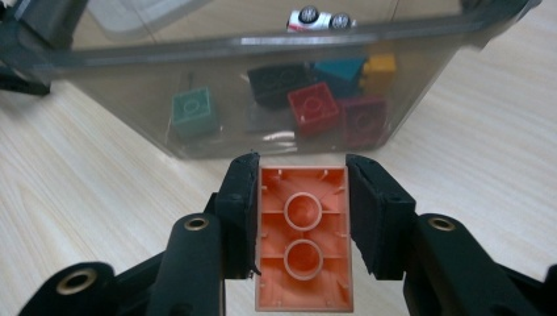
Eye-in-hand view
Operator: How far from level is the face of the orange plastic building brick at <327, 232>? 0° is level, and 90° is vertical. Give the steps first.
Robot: Normal (right, down, forward): (-0.02, -0.29, -0.96)
Up: (-0.10, -0.45, -0.89)
Result: 11°
